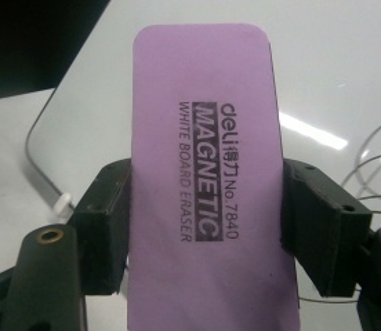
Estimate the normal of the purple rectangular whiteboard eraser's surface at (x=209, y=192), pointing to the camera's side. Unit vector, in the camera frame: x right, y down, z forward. (0.00, -0.19, -0.98)
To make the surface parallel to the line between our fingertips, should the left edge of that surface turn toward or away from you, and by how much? Turn it toward me by 2°
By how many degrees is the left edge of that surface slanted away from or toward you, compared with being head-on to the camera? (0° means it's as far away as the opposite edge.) Toward by 4°
